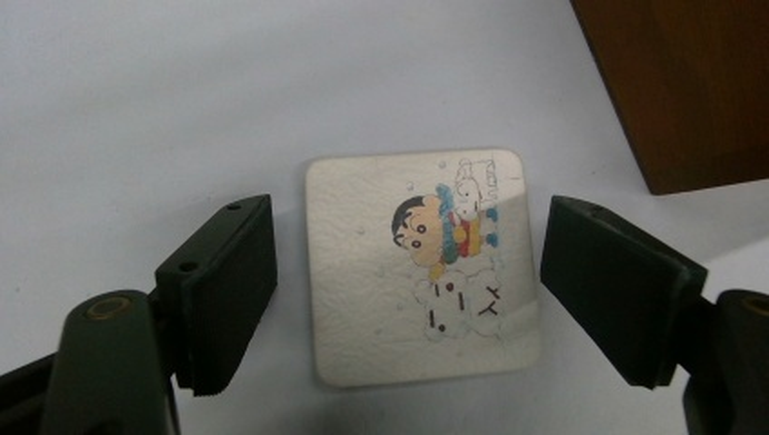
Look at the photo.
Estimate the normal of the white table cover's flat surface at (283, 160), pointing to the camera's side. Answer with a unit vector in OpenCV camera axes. [0.07, -0.07, -0.99]
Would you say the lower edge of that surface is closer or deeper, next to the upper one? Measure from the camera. closer
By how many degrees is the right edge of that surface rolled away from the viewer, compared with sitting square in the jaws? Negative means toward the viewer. 4
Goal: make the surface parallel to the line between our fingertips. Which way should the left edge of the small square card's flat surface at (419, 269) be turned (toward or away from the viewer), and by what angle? turn it 2° away from the viewer
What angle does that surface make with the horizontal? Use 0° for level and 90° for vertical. 3°
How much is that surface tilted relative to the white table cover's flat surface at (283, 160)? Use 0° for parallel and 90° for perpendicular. 3°
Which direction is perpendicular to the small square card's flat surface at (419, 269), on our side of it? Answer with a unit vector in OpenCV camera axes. [0.03, -0.05, -1.00]
